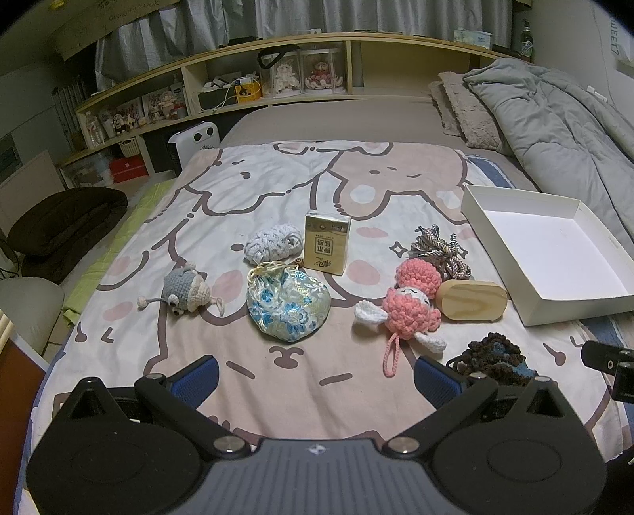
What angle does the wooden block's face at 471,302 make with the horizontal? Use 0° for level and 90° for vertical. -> 53°
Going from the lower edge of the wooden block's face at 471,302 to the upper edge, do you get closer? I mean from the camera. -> Yes
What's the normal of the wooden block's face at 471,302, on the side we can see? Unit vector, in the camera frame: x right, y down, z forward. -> x=-0.07, y=0.08, z=-0.99
